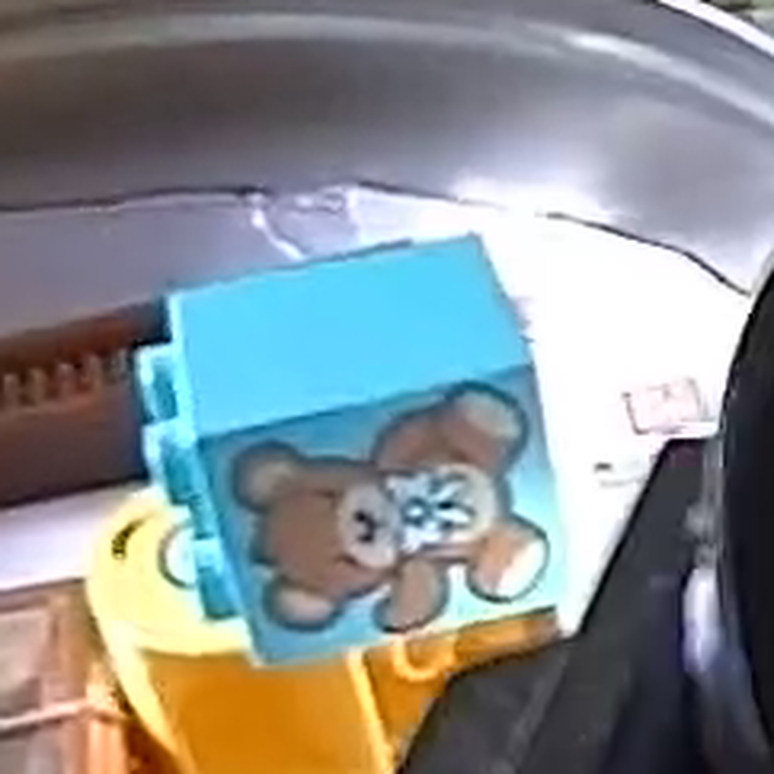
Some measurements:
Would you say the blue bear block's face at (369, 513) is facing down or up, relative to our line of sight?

down

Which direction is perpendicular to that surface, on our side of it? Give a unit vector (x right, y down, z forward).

[0.15, 0.48, -0.86]

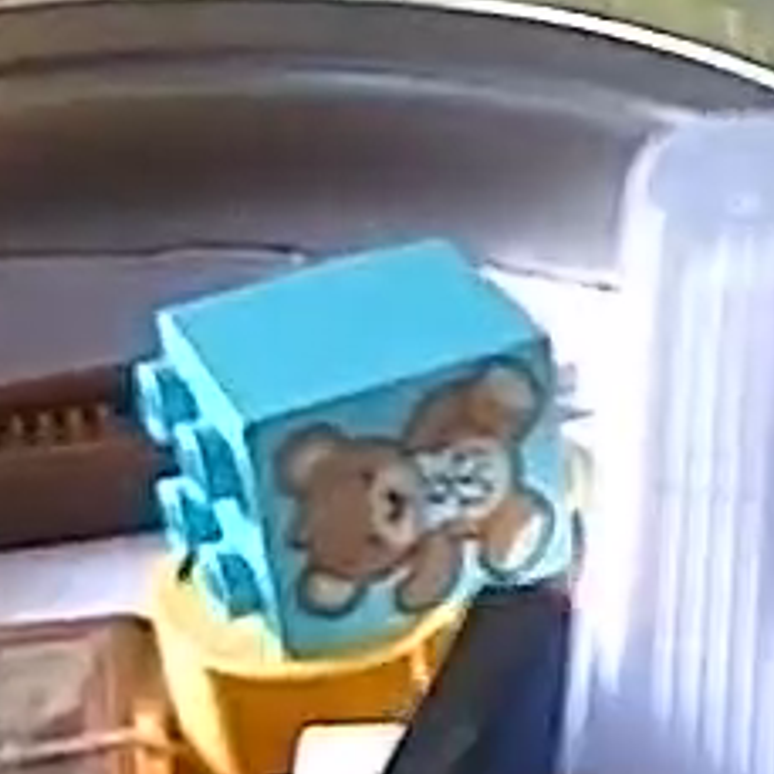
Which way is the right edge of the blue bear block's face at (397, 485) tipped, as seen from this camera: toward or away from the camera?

away

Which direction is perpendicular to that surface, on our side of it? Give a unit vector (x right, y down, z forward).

[0.37, 0.36, -0.86]

